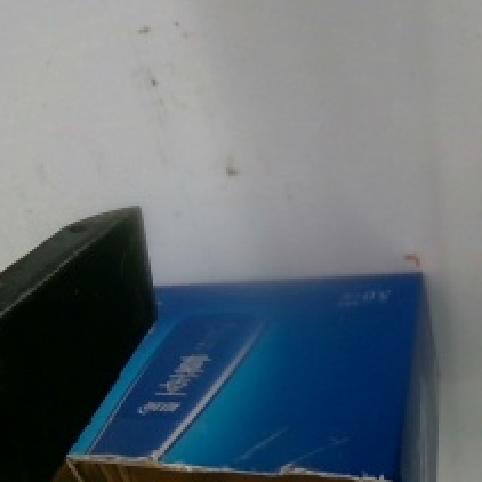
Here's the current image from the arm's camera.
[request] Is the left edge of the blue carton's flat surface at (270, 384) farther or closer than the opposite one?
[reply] farther
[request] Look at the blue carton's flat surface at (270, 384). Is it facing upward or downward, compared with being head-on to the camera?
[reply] up
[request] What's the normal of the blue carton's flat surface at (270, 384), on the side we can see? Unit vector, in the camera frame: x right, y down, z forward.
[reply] (-0.23, -0.91, -0.36)
